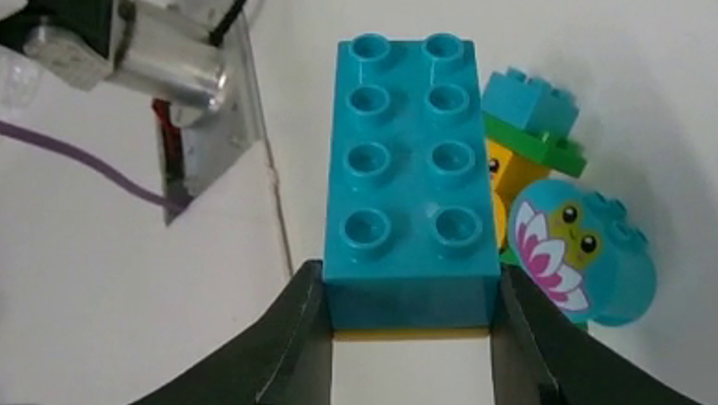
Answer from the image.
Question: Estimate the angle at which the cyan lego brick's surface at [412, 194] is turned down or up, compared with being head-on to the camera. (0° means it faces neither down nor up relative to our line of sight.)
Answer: Up by 37°

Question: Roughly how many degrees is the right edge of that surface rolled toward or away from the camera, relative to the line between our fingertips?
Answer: Toward the camera by 2°

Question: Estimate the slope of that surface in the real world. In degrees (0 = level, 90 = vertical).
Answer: 45°

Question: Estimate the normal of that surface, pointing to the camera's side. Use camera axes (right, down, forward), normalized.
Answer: x=-0.10, y=-0.59, z=-0.80

